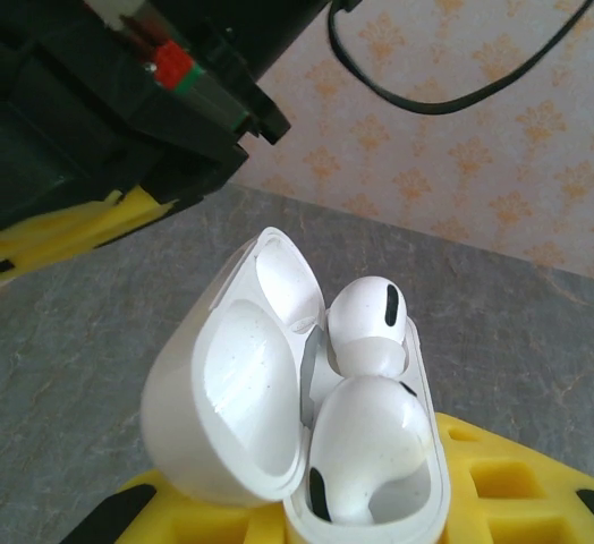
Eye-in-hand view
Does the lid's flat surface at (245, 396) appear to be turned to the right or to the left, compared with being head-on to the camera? right
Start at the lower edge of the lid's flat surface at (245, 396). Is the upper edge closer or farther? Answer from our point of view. farther
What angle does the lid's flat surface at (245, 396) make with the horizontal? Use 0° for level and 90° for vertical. 51 degrees
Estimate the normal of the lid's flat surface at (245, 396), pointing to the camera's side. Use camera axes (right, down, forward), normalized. (0.78, -0.43, -0.45)
